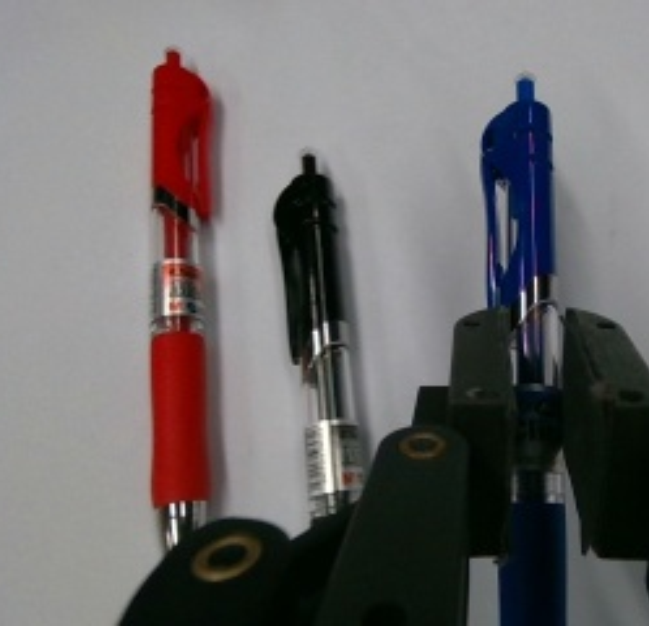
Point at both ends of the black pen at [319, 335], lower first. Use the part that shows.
[340, 516] and [298, 155]
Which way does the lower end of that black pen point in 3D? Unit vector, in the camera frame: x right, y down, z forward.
(0.10, 0.90, -0.43)
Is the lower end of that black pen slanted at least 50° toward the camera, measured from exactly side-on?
no
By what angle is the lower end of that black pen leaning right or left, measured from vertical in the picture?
7° right
